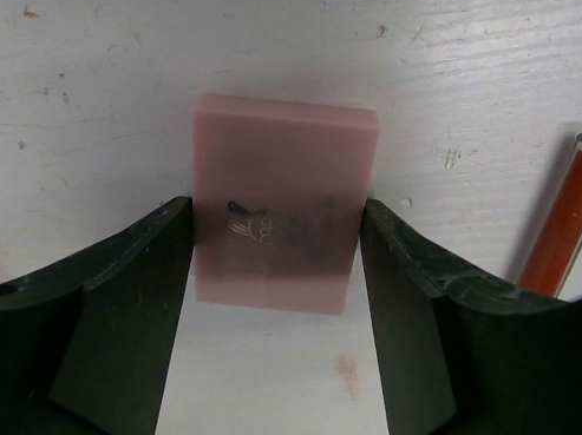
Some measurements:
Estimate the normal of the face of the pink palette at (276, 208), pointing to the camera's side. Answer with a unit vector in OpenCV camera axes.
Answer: x=-0.06, y=0.60, z=-0.80
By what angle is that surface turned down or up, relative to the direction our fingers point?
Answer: Up by 21°
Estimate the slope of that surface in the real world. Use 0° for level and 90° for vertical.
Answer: 1°
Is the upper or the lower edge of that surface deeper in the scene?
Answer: Lower
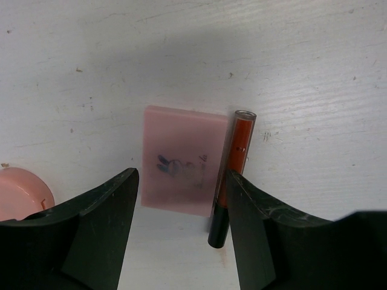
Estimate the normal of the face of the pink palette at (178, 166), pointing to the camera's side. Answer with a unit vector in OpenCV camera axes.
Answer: x=-0.12, y=0.38, z=-0.92
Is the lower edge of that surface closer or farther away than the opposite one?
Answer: Farther away
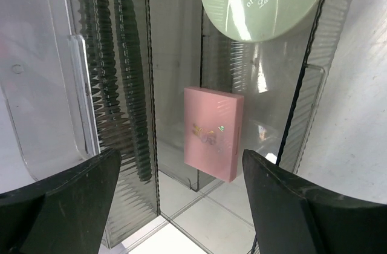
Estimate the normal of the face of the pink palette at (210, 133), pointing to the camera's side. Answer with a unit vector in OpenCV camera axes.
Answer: x=-0.66, y=0.29, z=-0.70
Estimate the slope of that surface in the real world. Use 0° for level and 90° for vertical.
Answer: 1°
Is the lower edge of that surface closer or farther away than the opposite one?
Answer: Farther away
